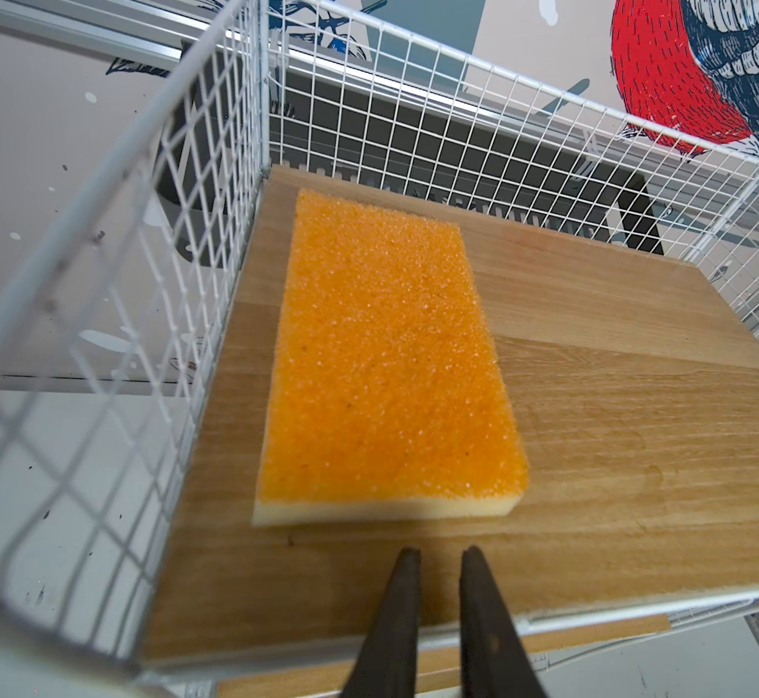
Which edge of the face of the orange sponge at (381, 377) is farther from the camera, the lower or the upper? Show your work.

Normal (right, down, forward): x=0.21, y=-0.62, z=-0.76
Result: Upper

